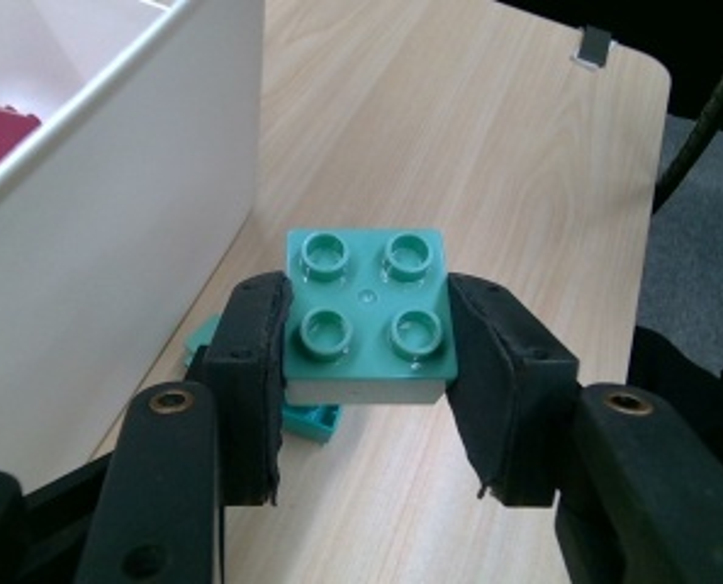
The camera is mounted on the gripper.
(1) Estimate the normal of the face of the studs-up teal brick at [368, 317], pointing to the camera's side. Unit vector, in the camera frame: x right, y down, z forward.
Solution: x=0.00, y=-0.49, z=-0.87
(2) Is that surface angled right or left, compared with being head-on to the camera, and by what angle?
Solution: 1 degree right
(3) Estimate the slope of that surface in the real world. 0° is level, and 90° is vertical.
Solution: 10 degrees
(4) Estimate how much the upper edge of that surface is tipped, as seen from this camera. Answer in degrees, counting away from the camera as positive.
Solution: 27
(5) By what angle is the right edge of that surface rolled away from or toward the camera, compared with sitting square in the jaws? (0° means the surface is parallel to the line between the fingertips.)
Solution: 4 degrees toward
